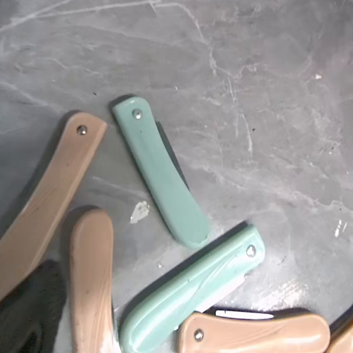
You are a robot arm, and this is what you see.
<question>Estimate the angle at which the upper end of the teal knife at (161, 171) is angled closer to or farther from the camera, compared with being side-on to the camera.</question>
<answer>1° closer to the camera.</answer>
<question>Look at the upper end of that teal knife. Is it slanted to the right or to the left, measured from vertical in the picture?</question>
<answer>To the left.</answer>
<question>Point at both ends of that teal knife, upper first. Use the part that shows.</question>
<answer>(125, 99) and (198, 248)</answer>
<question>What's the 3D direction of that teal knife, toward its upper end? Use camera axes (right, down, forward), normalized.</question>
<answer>(-0.48, -0.87, -0.05)</answer>
